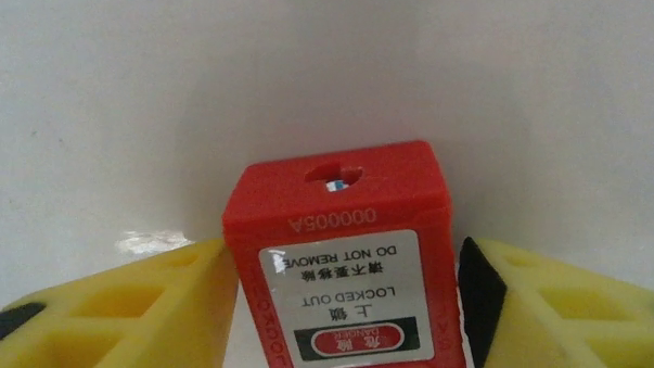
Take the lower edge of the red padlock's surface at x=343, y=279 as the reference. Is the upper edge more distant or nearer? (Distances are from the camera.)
Nearer
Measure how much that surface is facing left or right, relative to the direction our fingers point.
0 degrees
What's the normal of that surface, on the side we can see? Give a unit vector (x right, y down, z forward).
x=-0.05, y=0.51, z=-0.86
